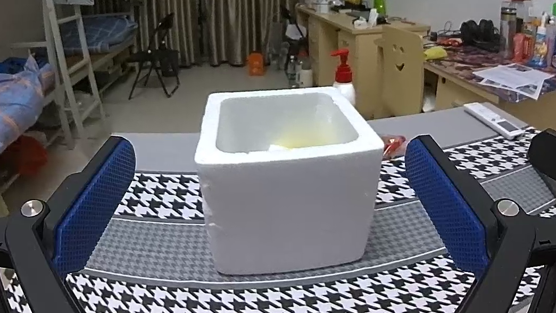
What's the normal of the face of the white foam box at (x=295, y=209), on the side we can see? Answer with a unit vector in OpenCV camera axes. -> [0.11, 0.51, -0.85]
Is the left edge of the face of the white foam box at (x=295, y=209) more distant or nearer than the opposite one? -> nearer
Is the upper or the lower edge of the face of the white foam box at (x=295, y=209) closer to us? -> the upper edge
